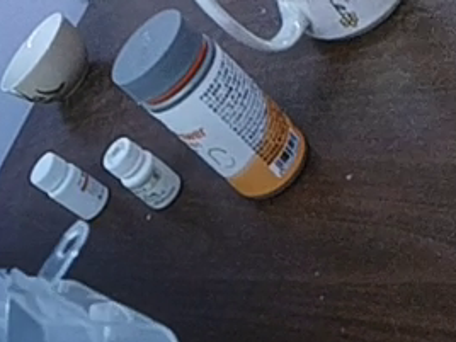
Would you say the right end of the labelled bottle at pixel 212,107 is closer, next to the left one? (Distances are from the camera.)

no

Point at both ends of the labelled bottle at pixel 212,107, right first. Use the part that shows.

289,185 and 130,36

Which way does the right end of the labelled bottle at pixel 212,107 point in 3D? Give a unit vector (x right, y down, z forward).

(0.62, 0.58, 0.53)

